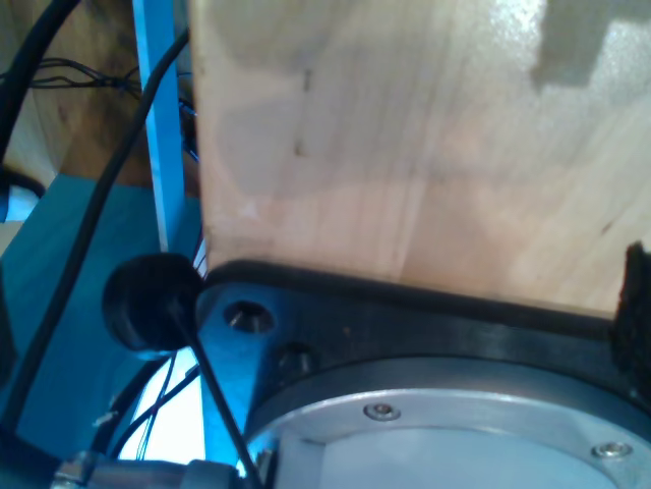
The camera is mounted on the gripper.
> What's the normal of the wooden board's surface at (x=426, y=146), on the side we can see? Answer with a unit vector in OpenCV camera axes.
(-0.11, 0.70, -0.71)
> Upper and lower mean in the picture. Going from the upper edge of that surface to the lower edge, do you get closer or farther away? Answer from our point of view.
farther away
